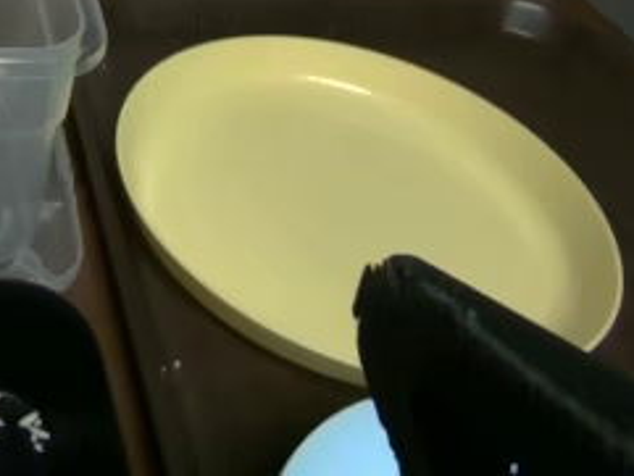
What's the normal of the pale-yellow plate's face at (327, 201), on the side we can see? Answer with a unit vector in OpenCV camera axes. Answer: (0.29, -0.67, -0.68)
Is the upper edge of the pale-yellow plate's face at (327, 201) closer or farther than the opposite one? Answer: Farther.
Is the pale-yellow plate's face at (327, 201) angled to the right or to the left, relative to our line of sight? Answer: Right.
